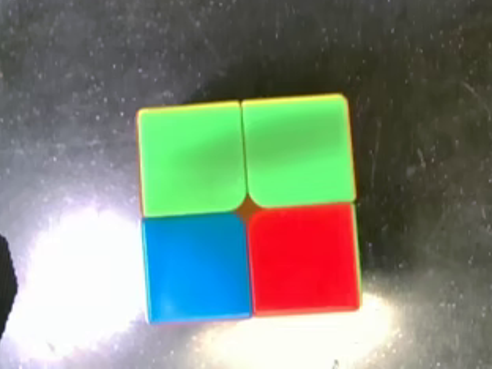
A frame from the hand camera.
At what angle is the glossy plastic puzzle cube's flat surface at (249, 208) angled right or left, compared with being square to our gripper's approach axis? 1 degree left.
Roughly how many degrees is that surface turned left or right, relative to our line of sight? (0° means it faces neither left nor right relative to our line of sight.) 2 degrees left.
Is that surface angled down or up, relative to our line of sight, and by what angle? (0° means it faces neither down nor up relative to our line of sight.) 11 degrees down.
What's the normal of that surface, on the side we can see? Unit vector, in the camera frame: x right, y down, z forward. (-0.05, 0.14, -0.99)
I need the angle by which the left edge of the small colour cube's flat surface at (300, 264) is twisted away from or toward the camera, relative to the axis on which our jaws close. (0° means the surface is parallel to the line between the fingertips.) 1 degree away from the camera.
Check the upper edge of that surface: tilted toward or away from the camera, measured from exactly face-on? Toward the camera.
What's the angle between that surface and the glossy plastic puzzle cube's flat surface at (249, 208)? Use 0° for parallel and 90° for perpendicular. 1 degree.
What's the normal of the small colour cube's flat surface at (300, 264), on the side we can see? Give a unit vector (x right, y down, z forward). (-0.05, 0.16, -0.99)
